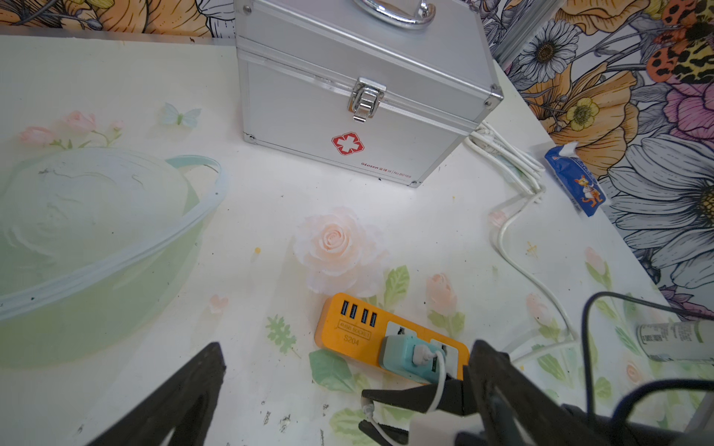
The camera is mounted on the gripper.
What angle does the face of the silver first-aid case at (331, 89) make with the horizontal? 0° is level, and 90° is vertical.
90 degrees
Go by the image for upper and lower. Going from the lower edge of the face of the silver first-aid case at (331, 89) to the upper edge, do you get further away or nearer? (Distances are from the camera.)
nearer
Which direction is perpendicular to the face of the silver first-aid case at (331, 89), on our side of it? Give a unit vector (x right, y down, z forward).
x=-0.06, y=0.89, z=-0.45
